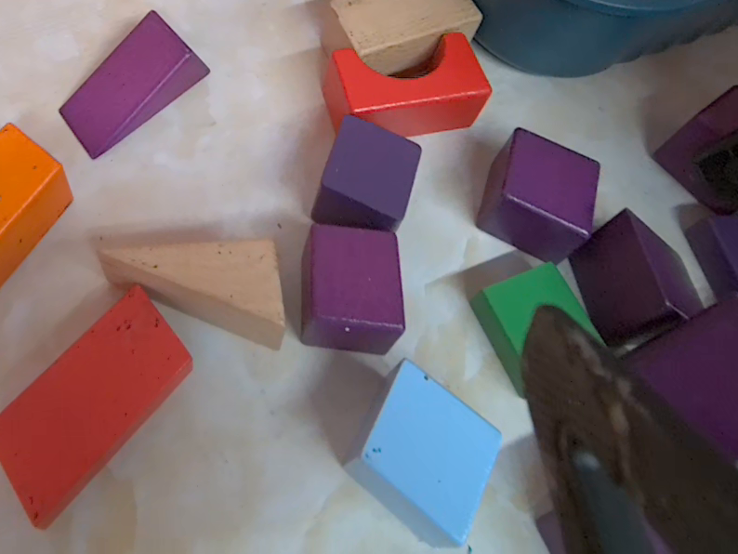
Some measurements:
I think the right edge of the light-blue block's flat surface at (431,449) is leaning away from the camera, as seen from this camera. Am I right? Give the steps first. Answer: Normal (right, down, forward): x=0.18, y=-0.30, z=-0.94
Result: Yes.
